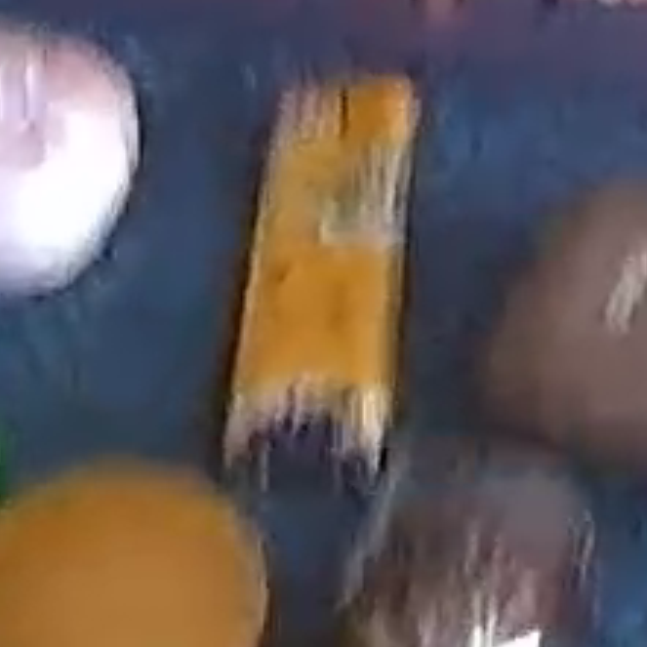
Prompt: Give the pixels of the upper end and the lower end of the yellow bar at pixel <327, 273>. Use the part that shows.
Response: <347, 72> and <309, 475>

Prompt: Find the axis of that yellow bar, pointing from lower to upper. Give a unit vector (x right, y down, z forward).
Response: [0.07, -0.73, 0.68]

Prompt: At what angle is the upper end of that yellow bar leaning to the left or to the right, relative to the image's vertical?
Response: right by 5°

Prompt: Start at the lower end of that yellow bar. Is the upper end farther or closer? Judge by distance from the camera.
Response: farther

